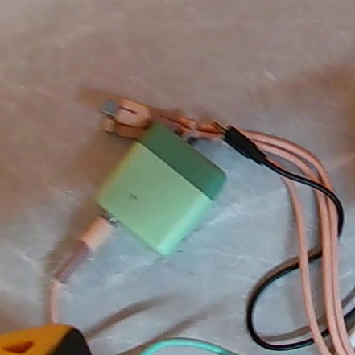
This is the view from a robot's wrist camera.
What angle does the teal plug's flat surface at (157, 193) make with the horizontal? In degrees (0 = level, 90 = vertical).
2 degrees

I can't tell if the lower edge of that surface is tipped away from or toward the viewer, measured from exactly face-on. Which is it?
toward

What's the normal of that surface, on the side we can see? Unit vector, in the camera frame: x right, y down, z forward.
x=0.03, y=-0.20, z=-0.98

